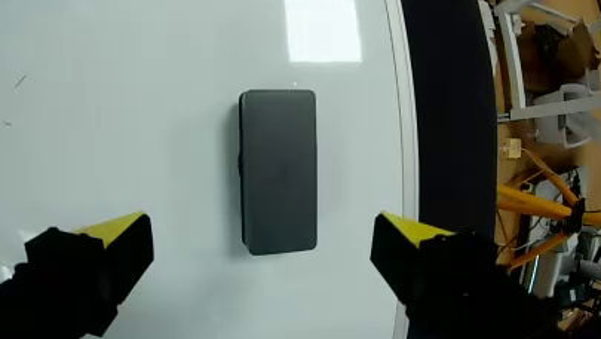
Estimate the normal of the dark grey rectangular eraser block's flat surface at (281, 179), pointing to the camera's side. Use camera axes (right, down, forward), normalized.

x=0.23, y=0.13, z=-0.96

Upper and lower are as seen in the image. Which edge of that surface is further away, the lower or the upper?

Lower

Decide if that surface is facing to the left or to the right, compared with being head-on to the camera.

Right

